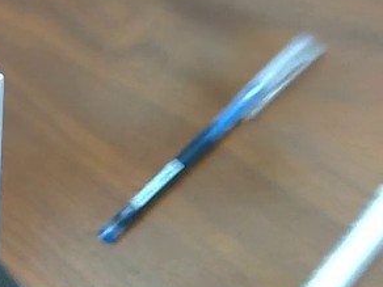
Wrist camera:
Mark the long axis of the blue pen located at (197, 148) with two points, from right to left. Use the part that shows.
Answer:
(315, 40) and (101, 238)
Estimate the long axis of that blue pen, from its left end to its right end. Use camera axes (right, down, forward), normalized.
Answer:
x=0.71, y=-0.70, z=0.08
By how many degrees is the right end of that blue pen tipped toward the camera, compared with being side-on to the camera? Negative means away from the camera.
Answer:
-5
